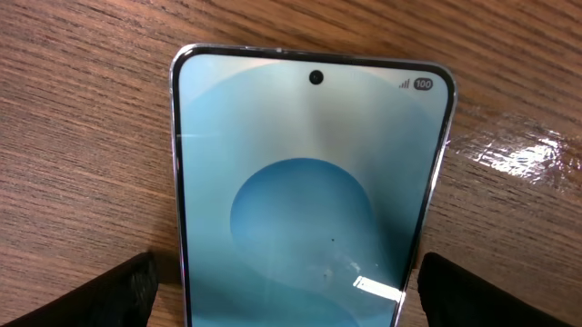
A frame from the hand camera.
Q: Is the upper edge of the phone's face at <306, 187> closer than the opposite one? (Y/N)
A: Y
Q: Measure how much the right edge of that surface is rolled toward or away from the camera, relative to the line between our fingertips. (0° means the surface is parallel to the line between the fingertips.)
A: 2 deg away
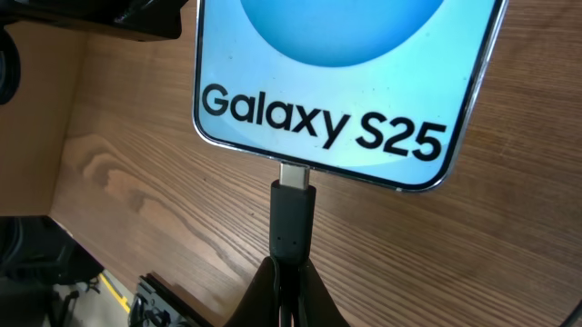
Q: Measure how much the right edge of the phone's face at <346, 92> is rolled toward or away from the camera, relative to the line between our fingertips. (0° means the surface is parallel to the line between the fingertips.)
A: 17 deg toward
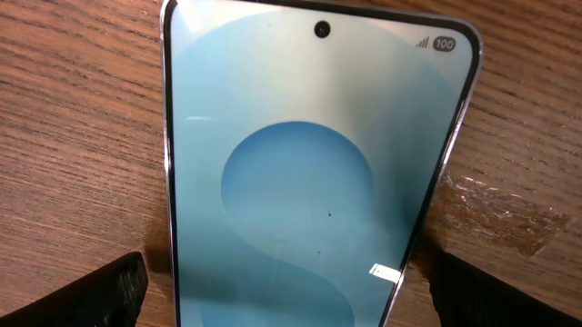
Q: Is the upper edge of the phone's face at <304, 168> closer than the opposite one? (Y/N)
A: Y
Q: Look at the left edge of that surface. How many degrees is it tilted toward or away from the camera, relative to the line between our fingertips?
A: 2 deg away
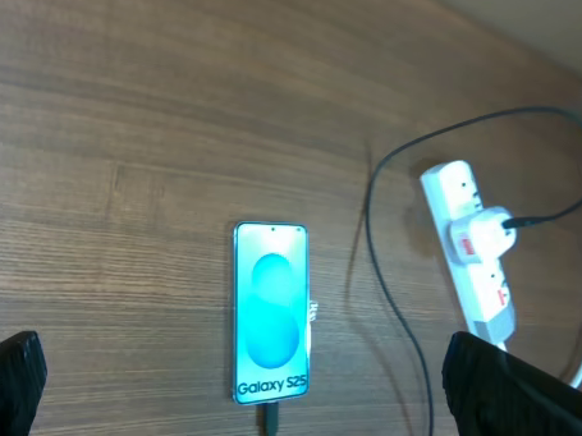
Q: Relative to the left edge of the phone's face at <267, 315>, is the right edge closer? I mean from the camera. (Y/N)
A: N
